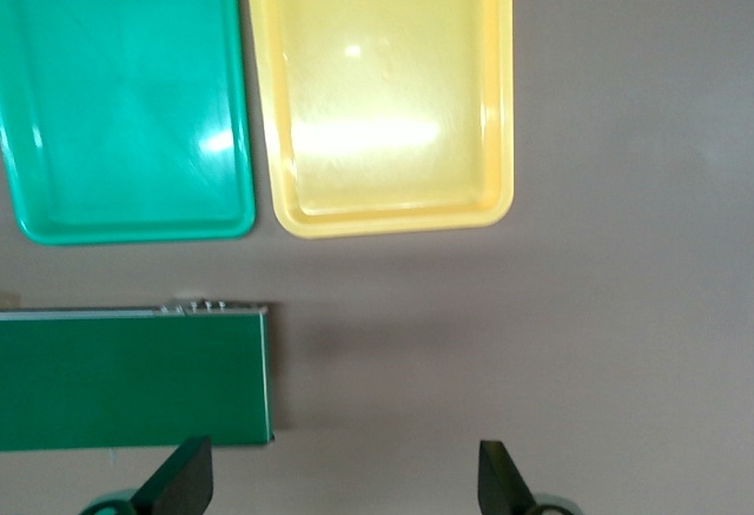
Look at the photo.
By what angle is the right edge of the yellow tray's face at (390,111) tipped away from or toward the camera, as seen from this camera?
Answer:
5 deg away.
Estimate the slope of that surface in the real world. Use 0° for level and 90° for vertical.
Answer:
1 deg.
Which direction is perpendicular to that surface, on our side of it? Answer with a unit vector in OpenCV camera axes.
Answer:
(0.05, 0.16, -0.98)
